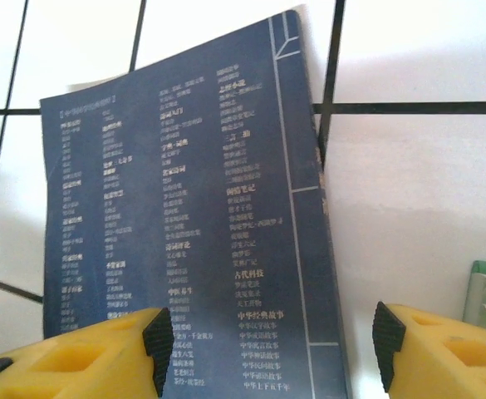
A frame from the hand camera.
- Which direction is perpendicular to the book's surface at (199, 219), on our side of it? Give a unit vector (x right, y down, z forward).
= (-0.45, -0.13, -0.89)
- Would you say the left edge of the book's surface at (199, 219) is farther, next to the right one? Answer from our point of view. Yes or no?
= yes
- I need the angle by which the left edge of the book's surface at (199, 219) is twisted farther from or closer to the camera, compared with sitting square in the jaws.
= farther by 22 deg
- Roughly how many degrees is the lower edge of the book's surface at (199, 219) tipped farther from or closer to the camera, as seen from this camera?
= closer by 5 deg
